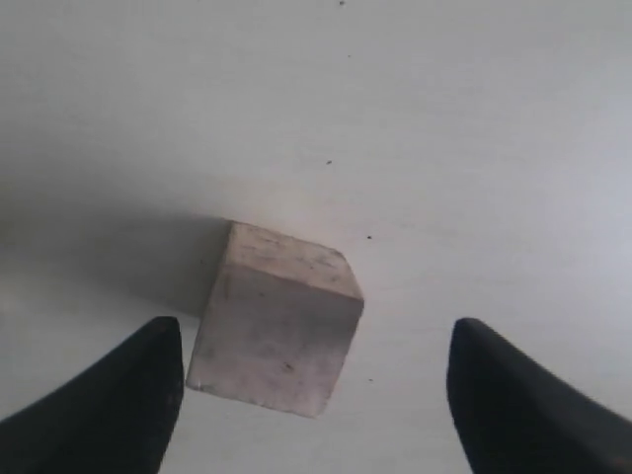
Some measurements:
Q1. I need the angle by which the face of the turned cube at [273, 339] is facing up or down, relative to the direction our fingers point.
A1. 4 deg up

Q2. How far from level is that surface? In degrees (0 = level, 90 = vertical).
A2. 1 deg

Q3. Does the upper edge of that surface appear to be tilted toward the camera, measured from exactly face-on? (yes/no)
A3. yes

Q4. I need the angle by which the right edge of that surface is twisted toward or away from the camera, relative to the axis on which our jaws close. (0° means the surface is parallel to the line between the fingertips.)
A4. 5 deg away from the camera

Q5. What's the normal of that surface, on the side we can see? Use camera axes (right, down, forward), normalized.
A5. [0.10, 0.31, -0.95]

